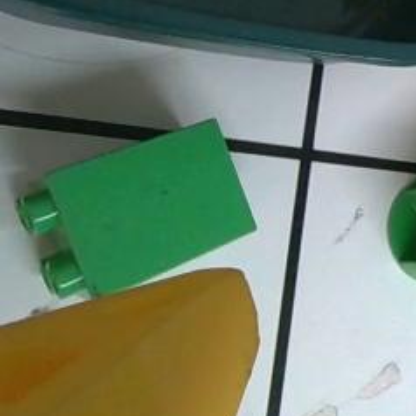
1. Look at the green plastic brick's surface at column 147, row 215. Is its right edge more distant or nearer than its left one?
More distant.
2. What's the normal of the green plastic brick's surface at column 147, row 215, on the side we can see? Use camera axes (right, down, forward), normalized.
[0.25, -0.02, -0.97]
